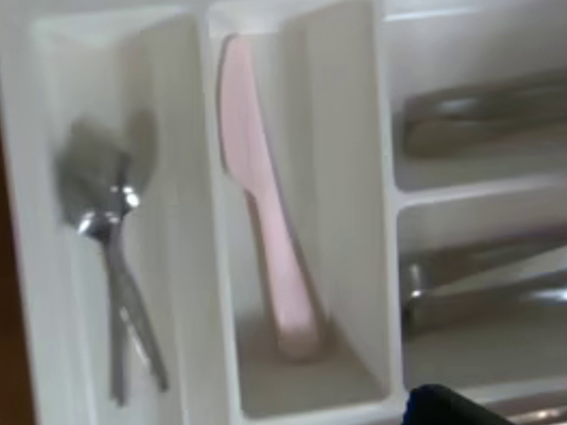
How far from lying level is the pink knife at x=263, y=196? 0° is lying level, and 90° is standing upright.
1°
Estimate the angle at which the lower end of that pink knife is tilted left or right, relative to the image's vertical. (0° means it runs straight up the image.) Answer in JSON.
{"direction": "right", "degrees": 16}
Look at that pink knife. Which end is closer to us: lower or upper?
upper
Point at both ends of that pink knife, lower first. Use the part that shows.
x=308, y=358 and x=219, y=40
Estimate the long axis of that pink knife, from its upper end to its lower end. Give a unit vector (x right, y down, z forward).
[0.25, 0.94, 0.22]
